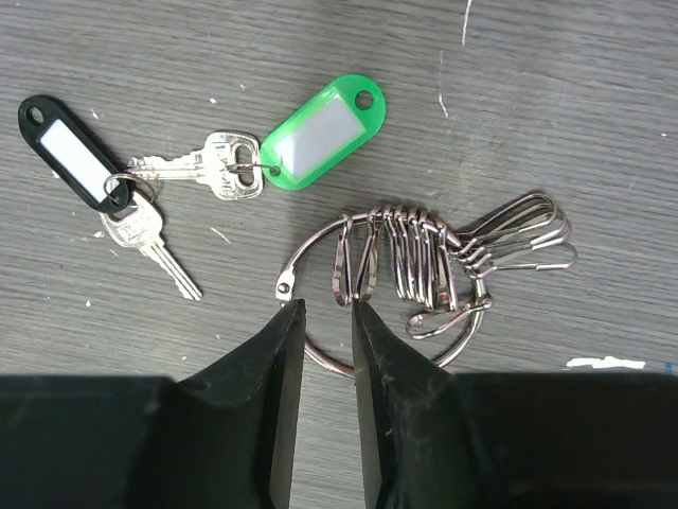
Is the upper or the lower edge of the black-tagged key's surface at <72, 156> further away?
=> Lower
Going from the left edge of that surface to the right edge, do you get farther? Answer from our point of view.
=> No
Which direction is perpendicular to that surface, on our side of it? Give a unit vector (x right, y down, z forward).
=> x=-0.11, y=0.40, z=-0.91
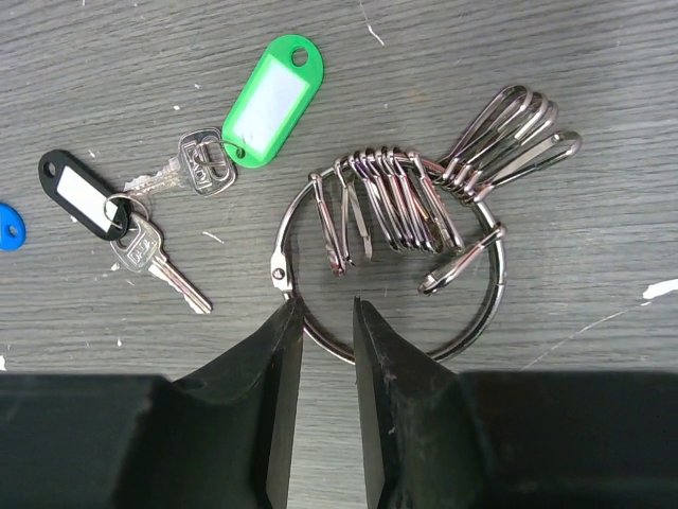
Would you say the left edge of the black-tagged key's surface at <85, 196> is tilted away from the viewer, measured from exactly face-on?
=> Yes
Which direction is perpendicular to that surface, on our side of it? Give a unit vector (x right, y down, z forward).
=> x=-0.25, y=0.23, z=-0.94
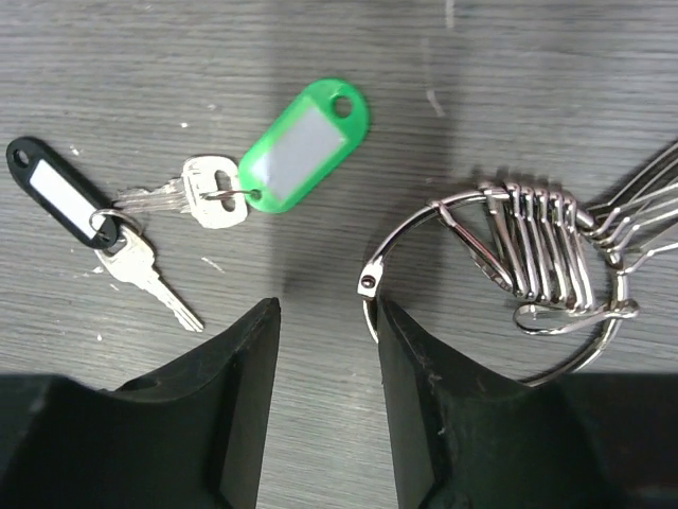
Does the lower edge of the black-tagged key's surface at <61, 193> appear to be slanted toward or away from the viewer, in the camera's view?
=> Away
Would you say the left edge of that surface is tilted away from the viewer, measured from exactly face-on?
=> Yes
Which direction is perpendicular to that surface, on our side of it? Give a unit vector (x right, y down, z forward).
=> x=-0.23, y=0.42, z=-0.88
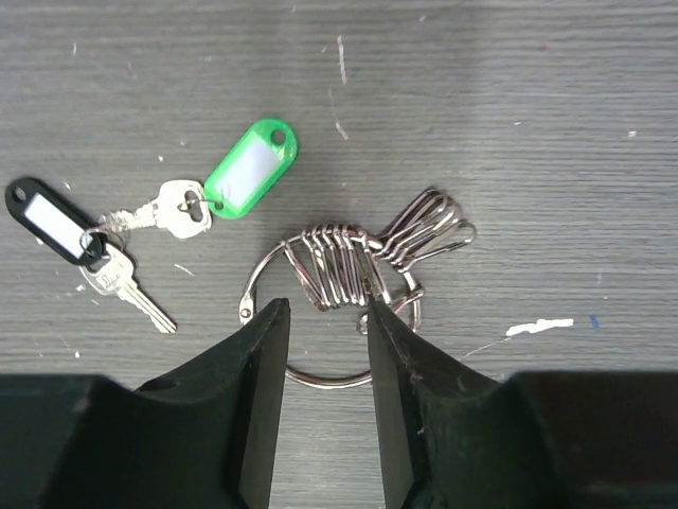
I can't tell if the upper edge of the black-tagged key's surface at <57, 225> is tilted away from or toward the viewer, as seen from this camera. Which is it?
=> Toward
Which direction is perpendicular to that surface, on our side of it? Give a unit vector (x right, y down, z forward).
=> x=-0.05, y=0.29, z=-0.96
